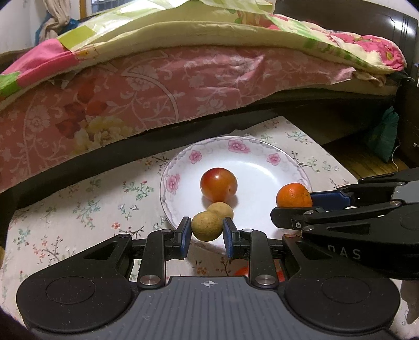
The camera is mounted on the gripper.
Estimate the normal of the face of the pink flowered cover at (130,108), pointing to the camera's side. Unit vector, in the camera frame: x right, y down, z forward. x=0.41, y=0.33, z=-0.85
